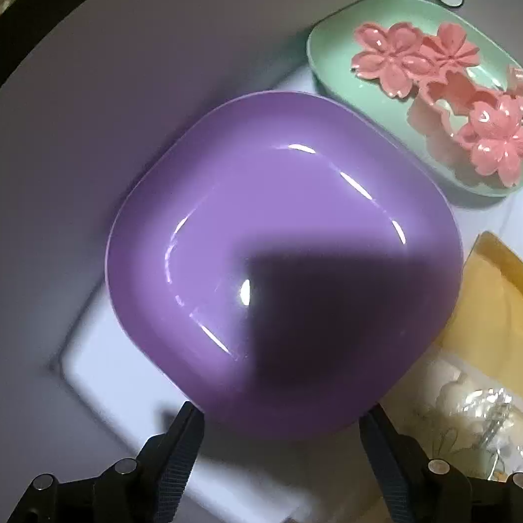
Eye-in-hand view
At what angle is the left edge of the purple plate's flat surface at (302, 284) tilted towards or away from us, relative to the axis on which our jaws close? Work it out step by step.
Normal (right, down, forward): [-0.13, -0.18, -0.97]
Line between the fingertips: [1.00, 0.00, -0.06]
Result: Away from us by 4 degrees
